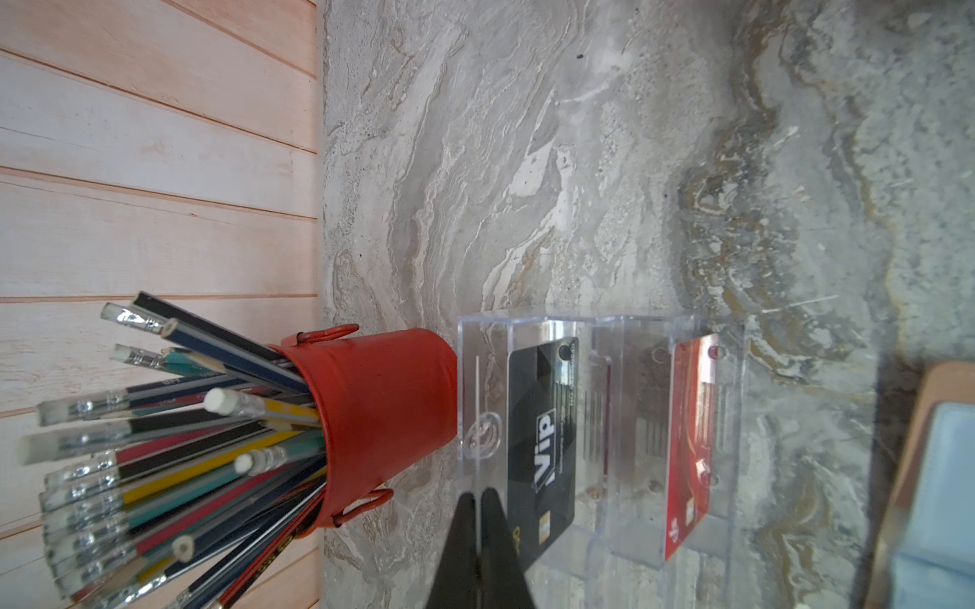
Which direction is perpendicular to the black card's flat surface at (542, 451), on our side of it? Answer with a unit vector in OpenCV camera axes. x=0.75, y=0.05, z=-0.66
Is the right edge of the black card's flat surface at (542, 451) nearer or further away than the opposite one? Further away
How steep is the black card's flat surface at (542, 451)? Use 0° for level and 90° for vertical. 79 degrees
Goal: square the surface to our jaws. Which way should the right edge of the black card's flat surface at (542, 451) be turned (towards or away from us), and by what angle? Turn it 46 degrees towards us
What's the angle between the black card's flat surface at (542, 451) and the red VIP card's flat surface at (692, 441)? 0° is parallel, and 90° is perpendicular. 6 degrees
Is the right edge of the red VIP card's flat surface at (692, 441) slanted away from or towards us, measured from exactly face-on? Away
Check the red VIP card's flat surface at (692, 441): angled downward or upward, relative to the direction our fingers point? Up
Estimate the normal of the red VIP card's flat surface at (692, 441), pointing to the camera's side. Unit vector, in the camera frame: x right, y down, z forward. x=0.67, y=0.04, z=-0.74
